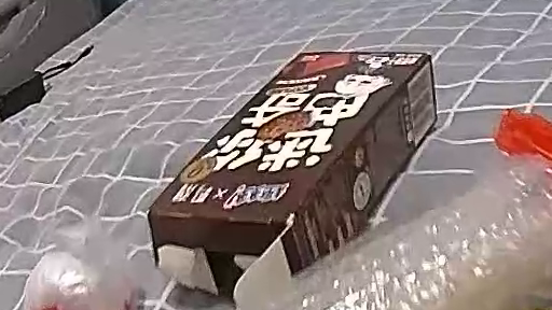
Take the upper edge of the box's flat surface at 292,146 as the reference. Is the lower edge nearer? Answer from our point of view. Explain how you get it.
Normal (right, down, forward): (-0.30, -0.83, -0.47)
Result: yes
